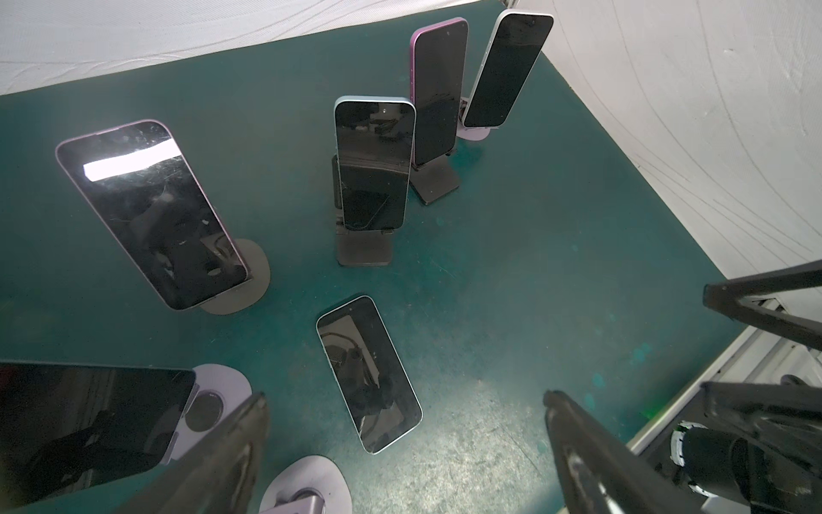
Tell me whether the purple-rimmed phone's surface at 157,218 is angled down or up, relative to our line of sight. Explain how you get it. Normal (right, down, forward): (0.49, 0.35, -0.80)
Result: Down
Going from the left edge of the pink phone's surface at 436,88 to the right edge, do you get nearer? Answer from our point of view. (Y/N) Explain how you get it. Normal (right, down, forward): (0.56, 0.68, -0.48)
Result: N
